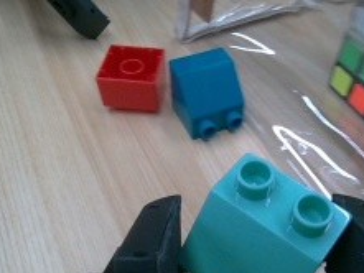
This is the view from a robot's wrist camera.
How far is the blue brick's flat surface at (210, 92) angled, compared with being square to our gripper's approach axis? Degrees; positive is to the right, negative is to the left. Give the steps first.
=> Normal (right, down, forward): x=0.20, y=-0.05, z=-0.98
Fingers: x=0.11, y=-0.15, z=0.98
Result: 18
